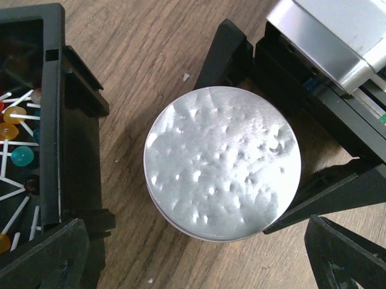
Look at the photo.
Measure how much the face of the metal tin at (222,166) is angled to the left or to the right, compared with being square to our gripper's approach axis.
4° to the right
